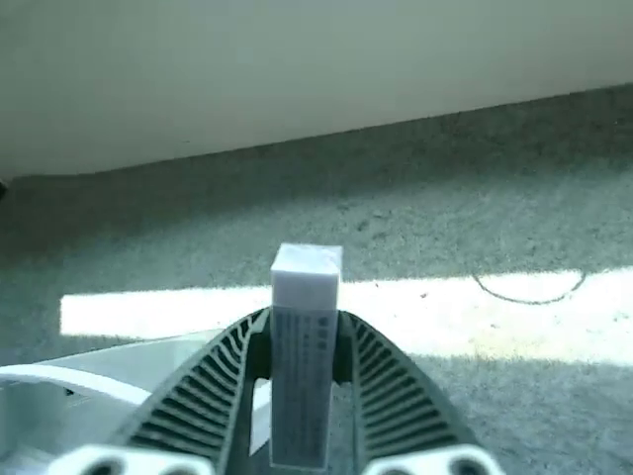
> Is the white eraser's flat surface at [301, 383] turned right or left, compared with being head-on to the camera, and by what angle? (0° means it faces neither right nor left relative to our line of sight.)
7 degrees left.
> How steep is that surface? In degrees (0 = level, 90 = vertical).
55 degrees.
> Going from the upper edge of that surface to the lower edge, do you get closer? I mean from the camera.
No.
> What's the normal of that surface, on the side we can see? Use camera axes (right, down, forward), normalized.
x=-0.08, y=0.29, z=-0.95
